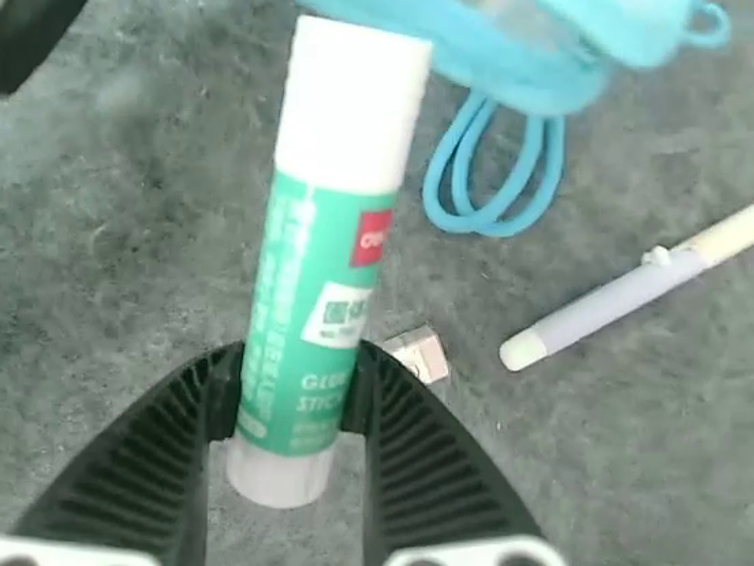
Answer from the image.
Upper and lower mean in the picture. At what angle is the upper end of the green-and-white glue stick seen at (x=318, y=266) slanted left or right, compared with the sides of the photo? 11° right
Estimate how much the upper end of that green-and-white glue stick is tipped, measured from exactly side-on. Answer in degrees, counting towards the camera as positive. 26
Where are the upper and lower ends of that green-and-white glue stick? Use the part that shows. (x=365, y=27) and (x=271, y=507)
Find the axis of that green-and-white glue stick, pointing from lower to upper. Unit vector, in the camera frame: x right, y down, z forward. [0.21, -0.90, -0.38]
